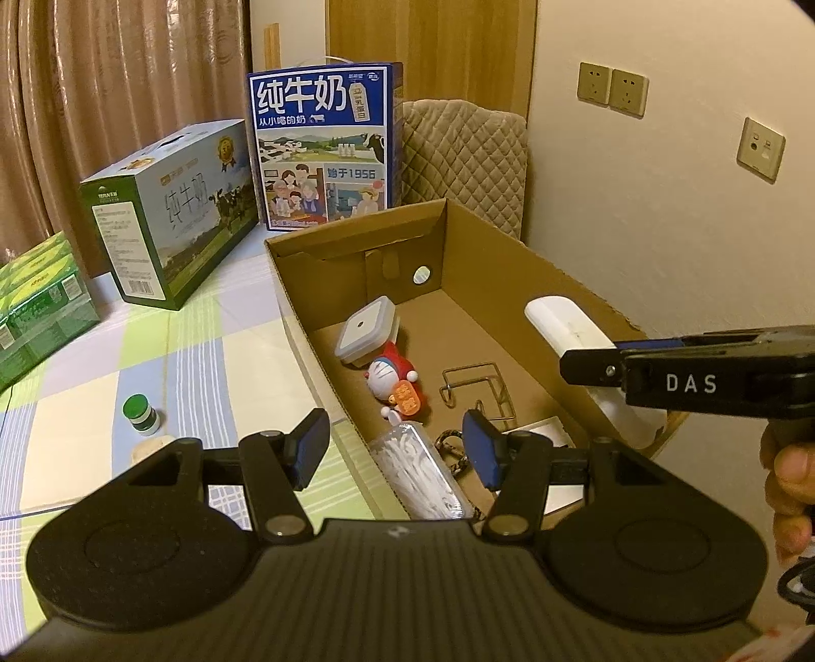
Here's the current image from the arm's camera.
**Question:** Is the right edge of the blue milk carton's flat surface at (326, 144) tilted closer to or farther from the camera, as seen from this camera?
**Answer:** closer

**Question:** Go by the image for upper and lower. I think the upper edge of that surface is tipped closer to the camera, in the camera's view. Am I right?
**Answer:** yes

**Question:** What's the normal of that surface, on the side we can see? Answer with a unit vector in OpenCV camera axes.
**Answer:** x=-0.16, y=0.65, z=-0.74

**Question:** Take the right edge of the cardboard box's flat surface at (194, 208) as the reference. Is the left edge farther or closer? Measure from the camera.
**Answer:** closer

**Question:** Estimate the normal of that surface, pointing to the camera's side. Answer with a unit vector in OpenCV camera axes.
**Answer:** x=0.99, y=0.12, z=-0.10

